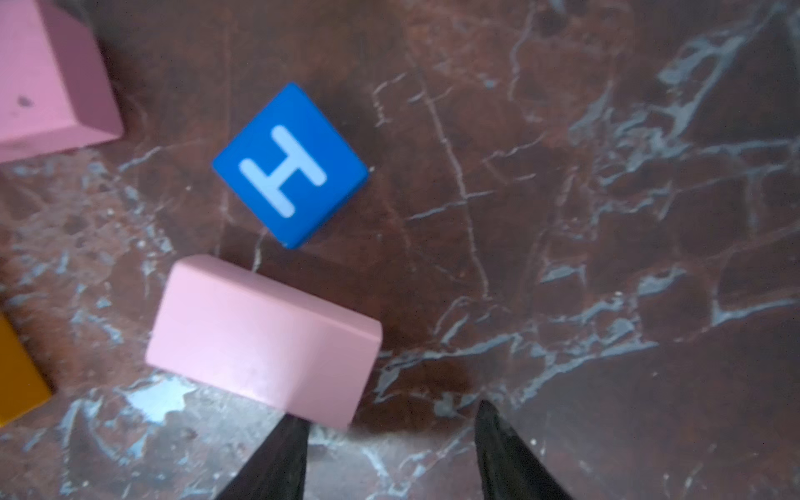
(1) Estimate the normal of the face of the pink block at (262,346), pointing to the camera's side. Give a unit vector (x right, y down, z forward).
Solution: [0.11, 0.10, -0.99]
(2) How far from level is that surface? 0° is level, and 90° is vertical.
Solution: 1 deg
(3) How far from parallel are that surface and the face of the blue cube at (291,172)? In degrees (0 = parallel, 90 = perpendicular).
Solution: 1 deg
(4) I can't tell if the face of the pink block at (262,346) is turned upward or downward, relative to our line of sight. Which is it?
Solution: downward
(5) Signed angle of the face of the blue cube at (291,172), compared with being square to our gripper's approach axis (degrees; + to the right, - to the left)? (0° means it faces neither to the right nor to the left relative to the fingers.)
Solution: 3
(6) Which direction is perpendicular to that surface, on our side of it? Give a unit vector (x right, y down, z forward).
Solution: [0.09, 0.11, -0.99]
